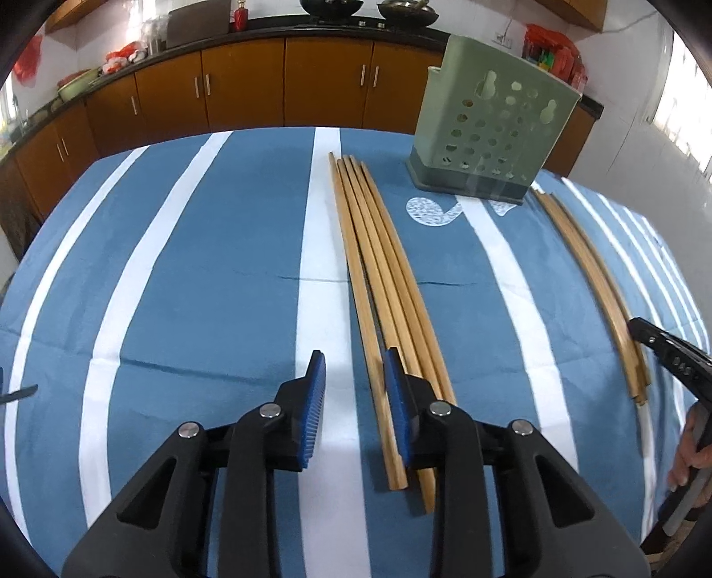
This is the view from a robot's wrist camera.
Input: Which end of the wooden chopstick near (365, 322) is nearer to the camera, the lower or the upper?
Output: lower
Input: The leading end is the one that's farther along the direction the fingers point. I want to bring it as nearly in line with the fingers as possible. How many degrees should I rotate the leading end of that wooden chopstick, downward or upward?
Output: turn it down by 42°
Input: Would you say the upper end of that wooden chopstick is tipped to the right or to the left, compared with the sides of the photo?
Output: left
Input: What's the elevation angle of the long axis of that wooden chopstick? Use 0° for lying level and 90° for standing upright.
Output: 1°
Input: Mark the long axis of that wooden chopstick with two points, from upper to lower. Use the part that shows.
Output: (332, 152) and (398, 489)
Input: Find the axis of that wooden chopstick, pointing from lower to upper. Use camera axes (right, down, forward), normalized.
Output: [-0.16, -0.83, 0.54]
